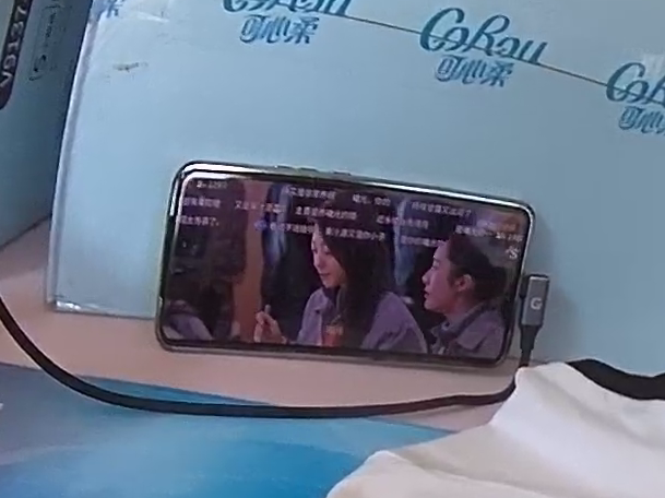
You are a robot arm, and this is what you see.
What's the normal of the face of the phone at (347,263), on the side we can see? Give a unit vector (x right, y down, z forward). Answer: [0.07, 0.09, -0.99]
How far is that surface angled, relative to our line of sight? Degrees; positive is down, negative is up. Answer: 6
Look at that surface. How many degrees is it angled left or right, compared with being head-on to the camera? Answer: right by 5 deg
